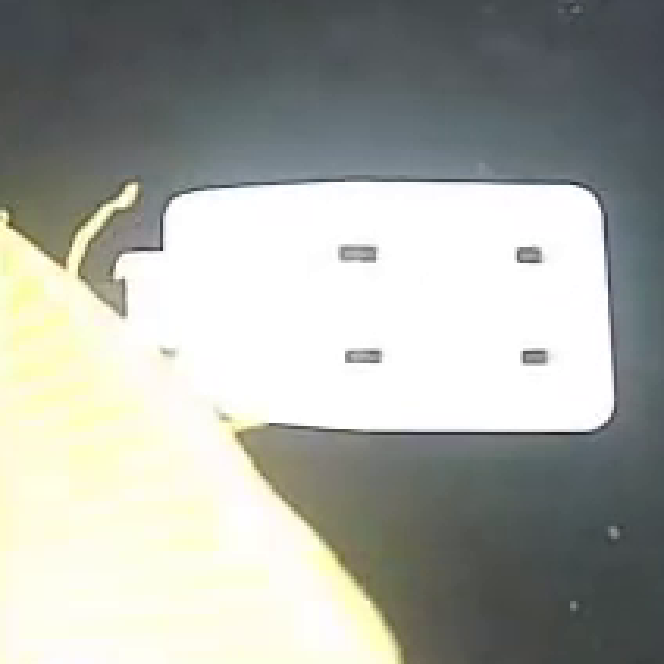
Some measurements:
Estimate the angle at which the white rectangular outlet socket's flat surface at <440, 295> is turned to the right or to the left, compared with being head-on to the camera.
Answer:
Right by 30°
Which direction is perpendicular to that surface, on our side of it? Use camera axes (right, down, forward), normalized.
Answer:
x=0.44, y=0.02, z=-0.90
